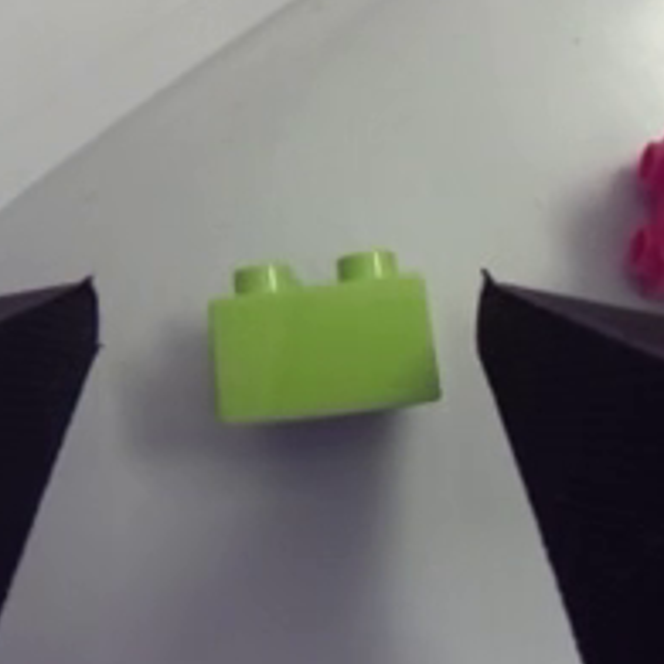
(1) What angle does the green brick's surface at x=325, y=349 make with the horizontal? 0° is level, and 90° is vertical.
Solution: 0°.
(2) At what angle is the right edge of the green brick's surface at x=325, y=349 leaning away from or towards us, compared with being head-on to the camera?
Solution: Towards by 2°.
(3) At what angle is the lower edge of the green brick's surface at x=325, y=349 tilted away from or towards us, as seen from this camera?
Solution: 0°.
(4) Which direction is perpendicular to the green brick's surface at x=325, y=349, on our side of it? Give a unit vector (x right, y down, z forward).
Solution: x=-0.03, y=-0.03, z=-1.00
